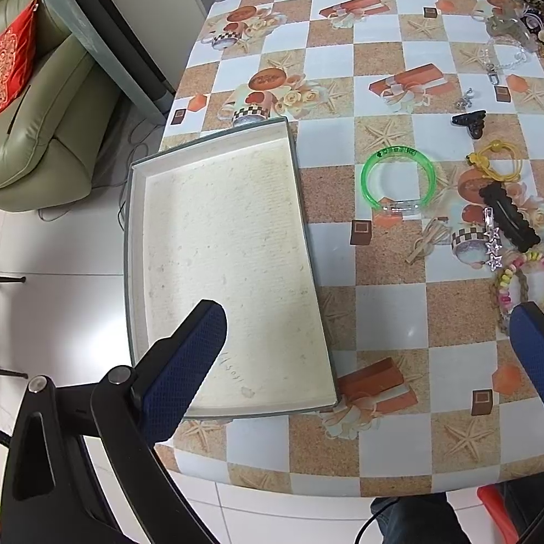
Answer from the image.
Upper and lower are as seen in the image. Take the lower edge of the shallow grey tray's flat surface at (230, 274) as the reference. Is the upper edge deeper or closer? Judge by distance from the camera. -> deeper
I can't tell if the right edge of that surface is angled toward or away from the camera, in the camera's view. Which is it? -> toward
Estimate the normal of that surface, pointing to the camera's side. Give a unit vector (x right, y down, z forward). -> [-0.30, -0.18, -0.94]
